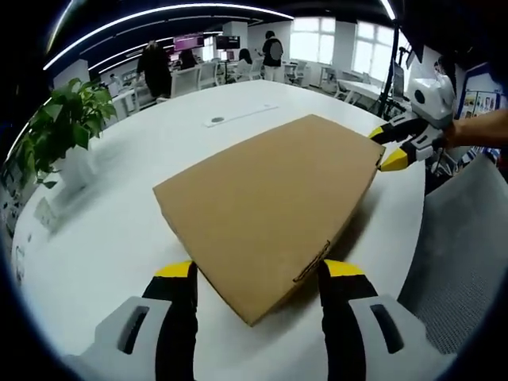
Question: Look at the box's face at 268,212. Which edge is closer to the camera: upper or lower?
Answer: lower

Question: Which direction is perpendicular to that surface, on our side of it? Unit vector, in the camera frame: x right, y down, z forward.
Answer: [-0.02, -0.68, -0.73]

